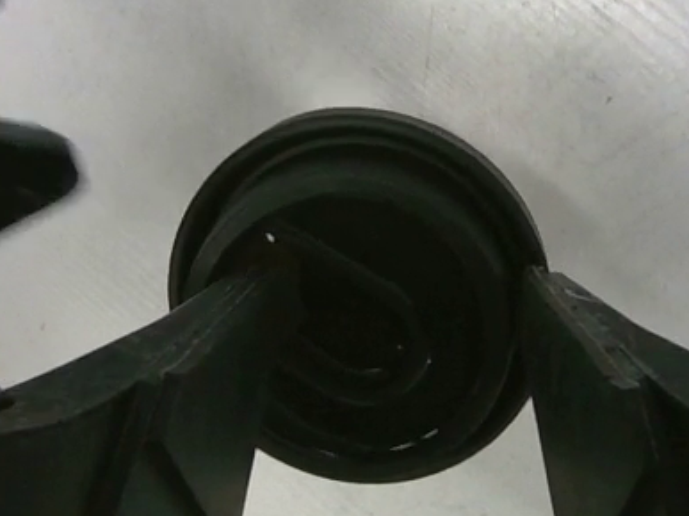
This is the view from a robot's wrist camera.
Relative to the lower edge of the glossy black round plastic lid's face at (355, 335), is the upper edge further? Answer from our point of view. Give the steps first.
Normal (right, down, forward): (-0.20, 0.35, -0.92)
Result: No
